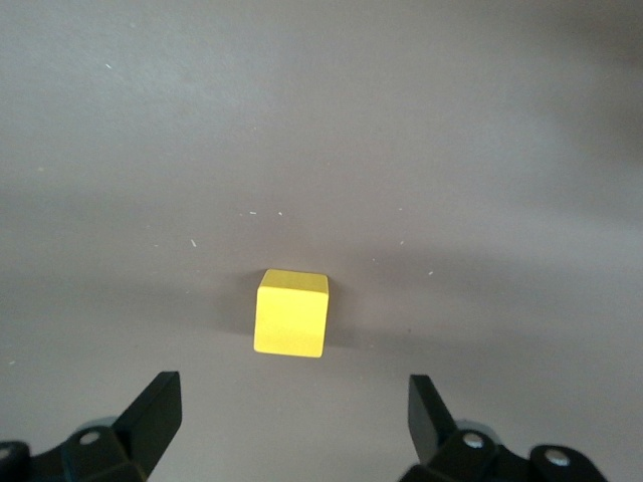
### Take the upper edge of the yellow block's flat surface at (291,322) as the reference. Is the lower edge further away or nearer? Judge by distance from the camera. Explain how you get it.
Normal (right, down, forward): (0.03, 0.16, -0.99)
Result: Further away

